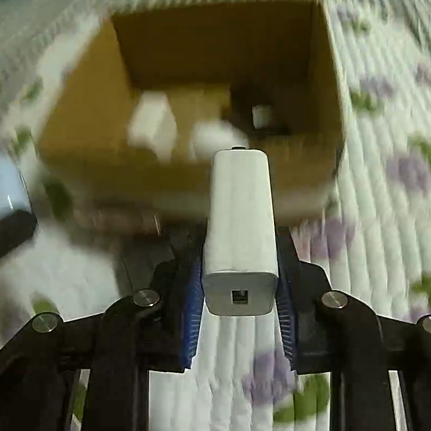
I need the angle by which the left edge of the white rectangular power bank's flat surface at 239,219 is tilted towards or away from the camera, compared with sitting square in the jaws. 2 degrees away
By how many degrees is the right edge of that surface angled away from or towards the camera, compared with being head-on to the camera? 2 degrees towards
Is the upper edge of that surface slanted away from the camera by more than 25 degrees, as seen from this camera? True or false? true
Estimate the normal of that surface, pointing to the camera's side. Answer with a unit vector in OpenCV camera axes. (-0.07, -0.64, -0.76)
